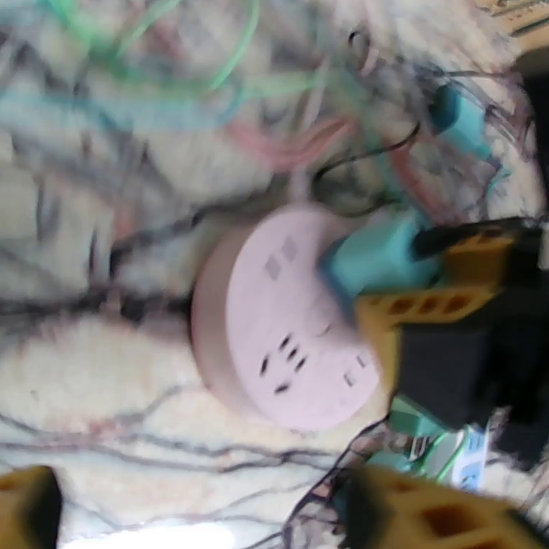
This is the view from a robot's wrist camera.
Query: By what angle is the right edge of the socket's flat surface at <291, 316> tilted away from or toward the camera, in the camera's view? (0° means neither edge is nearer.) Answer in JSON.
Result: {"direction": "away", "degrees": 41}
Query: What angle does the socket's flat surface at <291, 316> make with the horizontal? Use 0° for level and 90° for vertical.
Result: 1 degree
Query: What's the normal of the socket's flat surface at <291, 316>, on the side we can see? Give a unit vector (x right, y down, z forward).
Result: [0.62, -0.13, -0.77]
